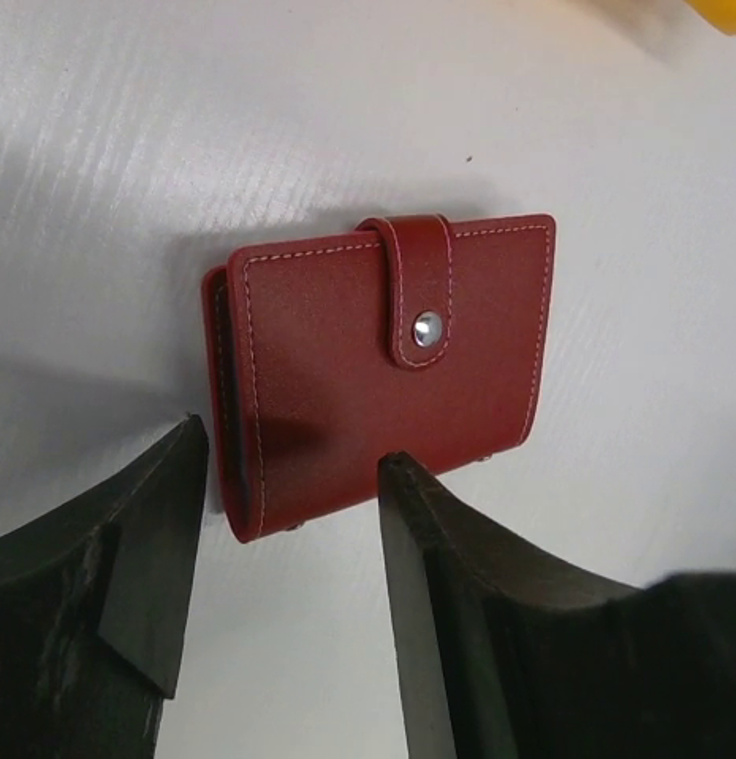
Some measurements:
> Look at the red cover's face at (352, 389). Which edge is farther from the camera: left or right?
right
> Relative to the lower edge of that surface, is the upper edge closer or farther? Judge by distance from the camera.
closer
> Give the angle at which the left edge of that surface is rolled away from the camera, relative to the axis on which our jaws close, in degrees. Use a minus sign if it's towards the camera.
-31
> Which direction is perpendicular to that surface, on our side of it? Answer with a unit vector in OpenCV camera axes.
(0.58, 0.28, -0.77)
